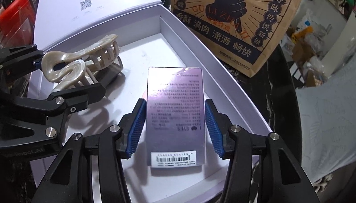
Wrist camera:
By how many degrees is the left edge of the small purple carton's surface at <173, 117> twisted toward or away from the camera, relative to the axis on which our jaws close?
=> 4° toward the camera
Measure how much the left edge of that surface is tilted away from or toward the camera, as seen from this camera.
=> 3° toward the camera
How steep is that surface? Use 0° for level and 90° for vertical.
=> 15°
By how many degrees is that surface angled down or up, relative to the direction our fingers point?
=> 38° up
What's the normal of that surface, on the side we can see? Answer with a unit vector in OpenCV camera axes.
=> (0.09, -0.14, -0.99)
